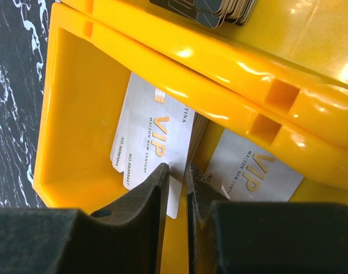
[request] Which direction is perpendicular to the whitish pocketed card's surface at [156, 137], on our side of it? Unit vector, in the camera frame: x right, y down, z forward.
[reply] x=-0.63, y=0.14, z=-0.77
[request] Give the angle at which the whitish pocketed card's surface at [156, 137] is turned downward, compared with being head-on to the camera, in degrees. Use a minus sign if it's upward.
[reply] 11
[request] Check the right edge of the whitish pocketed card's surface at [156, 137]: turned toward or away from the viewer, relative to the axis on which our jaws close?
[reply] Toward.
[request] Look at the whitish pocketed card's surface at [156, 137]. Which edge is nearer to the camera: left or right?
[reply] Right.
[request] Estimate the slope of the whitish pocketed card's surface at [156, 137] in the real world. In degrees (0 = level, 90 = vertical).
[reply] 2 degrees.
